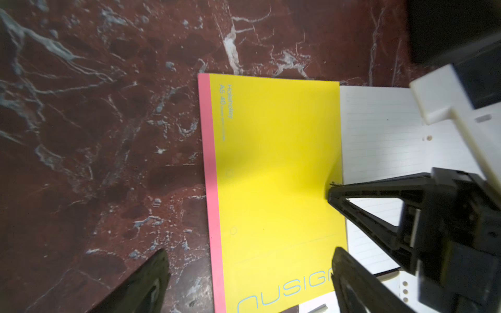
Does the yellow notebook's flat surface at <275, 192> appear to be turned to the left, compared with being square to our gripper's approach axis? No.
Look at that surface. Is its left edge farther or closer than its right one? Closer.
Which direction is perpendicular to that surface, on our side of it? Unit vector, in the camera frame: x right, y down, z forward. [0.32, -0.01, -0.95]
